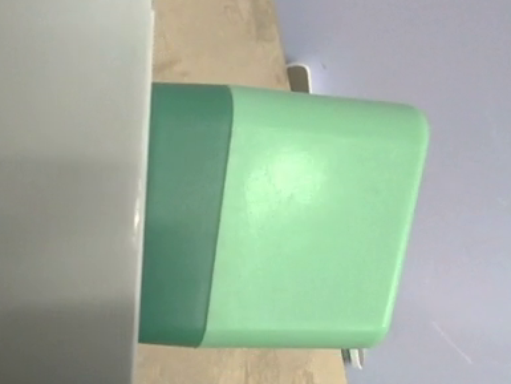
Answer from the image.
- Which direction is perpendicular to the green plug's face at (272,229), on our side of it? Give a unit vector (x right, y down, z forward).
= (0.40, 0.07, -0.92)
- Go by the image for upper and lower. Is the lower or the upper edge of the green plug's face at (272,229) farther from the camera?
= lower
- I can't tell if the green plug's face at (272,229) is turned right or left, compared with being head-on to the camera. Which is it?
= right
